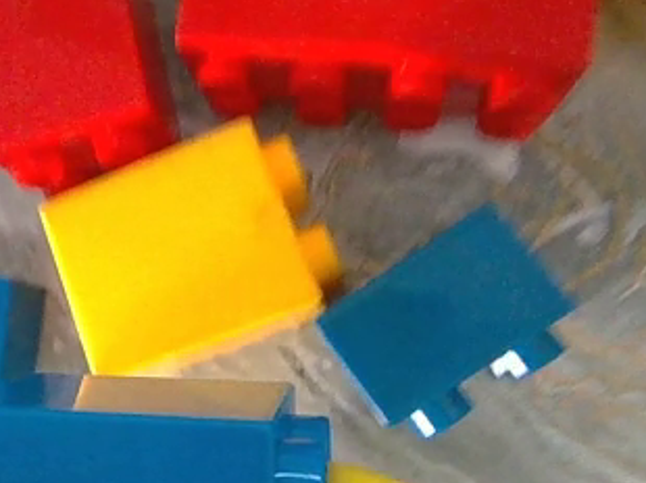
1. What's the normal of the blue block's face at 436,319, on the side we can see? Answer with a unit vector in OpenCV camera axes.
[-0.02, -0.13, -0.99]
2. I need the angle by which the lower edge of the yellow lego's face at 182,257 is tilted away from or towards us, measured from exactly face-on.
7° towards.
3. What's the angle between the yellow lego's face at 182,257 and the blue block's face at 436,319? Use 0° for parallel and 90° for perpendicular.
1°.
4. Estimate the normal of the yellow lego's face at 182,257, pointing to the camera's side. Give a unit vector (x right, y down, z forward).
[-0.03, -0.14, -0.99]
